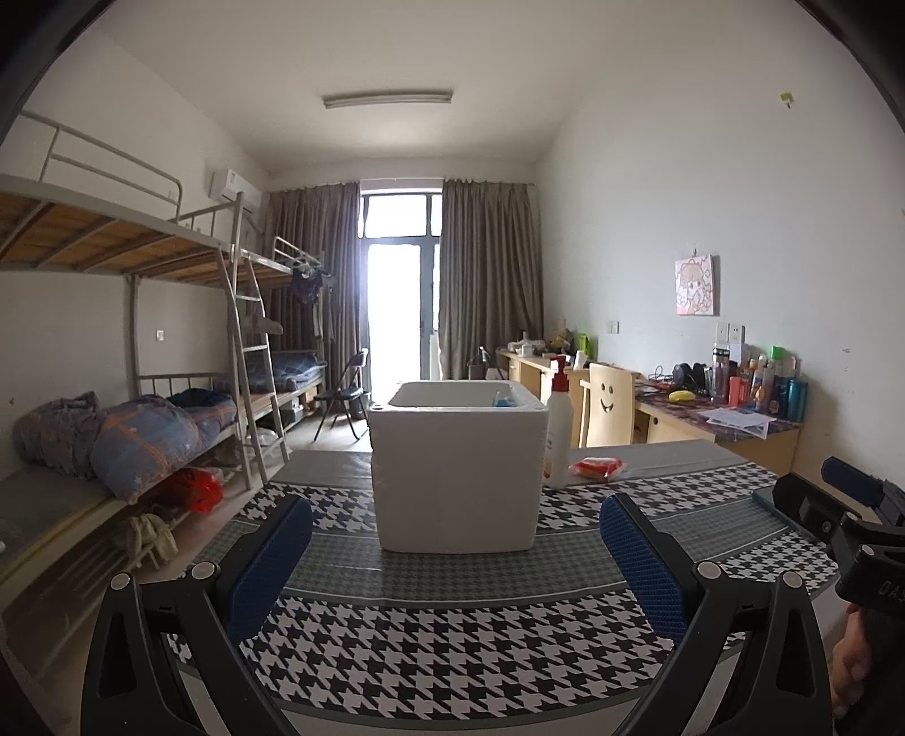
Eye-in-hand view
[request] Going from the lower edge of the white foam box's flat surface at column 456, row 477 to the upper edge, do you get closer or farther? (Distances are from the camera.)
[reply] Closer
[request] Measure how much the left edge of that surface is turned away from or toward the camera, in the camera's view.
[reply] Toward the camera by 2°
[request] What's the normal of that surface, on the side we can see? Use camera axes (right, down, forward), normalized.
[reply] (0.01, 0.13, -0.99)
